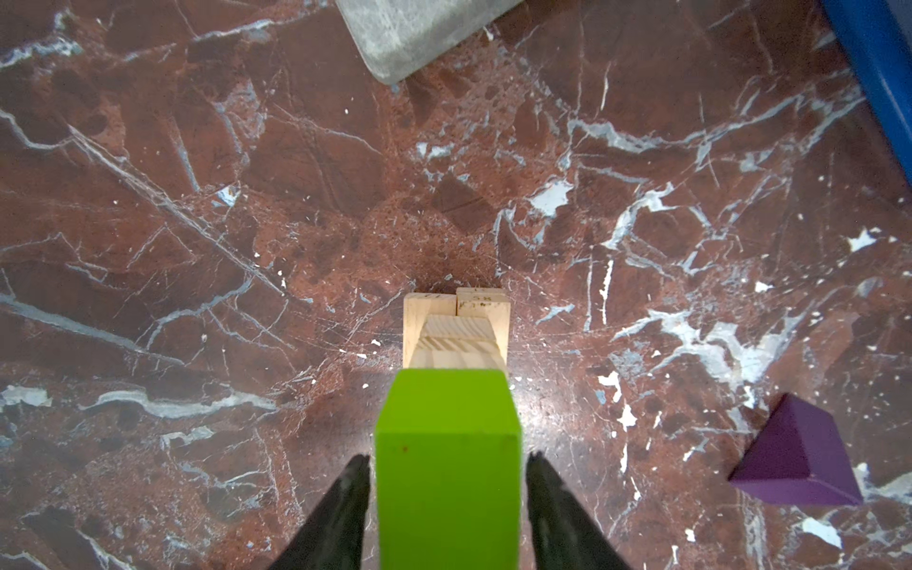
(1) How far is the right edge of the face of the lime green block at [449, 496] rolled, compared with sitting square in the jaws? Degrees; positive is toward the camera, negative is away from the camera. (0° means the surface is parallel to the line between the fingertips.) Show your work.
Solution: Normal (right, down, forward): x=0.01, y=0.15, z=-0.99
Line between the fingertips: x=1.00, y=0.00, z=0.05
Result: 2
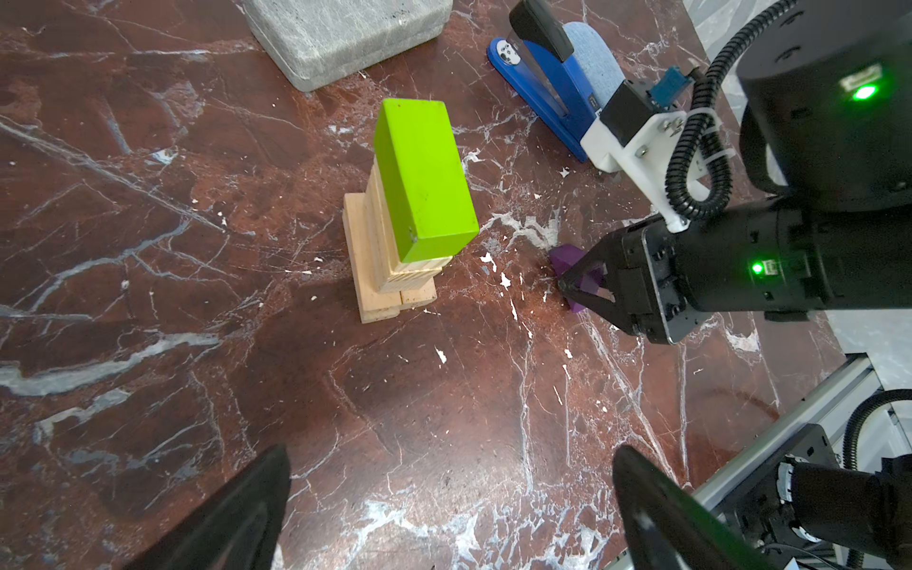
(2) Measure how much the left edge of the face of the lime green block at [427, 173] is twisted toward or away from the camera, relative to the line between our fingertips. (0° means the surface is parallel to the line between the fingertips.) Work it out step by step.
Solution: Normal (right, down, forward): x=0.37, y=-0.26, z=-0.89
Line between the fingertips: x=1.00, y=0.00, z=0.02
Result: 21 degrees toward
